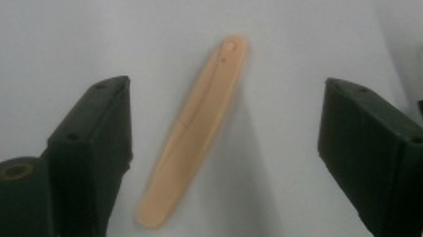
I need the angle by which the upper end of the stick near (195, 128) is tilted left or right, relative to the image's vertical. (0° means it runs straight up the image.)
26° right.
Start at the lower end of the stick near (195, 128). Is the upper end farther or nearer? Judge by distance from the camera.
Farther.
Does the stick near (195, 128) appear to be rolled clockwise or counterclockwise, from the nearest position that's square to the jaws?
Clockwise.
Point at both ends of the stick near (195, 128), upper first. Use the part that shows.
(240, 35) and (147, 228)
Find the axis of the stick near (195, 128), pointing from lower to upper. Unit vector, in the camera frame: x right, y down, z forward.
(0.42, -0.89, 0.17)
